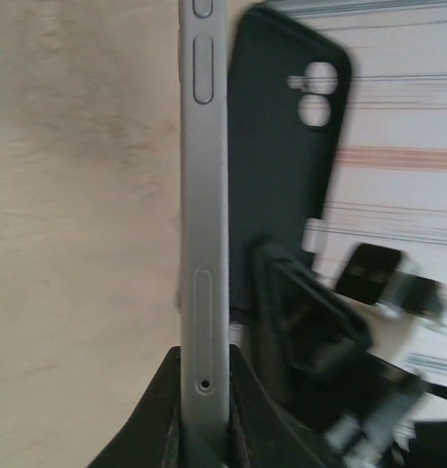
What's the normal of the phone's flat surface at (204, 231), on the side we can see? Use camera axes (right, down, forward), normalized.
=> (0.15, 0.01, -0.99)
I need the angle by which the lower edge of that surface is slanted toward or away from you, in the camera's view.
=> 0 degrees
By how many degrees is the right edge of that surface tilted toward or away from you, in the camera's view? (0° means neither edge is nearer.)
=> away by 6 degrees
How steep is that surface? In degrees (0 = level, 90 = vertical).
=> 64 degrees
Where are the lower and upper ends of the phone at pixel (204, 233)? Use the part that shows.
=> (203, 467) and (204, 0)
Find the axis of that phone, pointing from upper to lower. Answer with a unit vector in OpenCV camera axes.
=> (0.00, 1.00, 0.01)
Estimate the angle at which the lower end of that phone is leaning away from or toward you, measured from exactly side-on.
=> away by 1 degree
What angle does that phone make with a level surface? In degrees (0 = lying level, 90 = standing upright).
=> 7 degrees
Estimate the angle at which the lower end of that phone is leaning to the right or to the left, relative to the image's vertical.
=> 0 degrees
